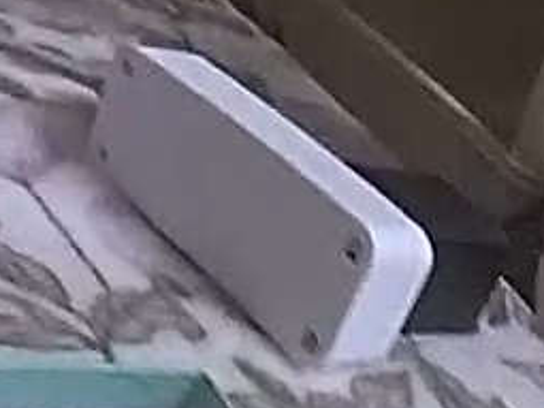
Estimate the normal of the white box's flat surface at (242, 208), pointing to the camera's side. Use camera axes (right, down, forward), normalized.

x=-0.66, y=-0.02, z=-0.75

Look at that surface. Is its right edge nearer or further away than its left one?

nearer

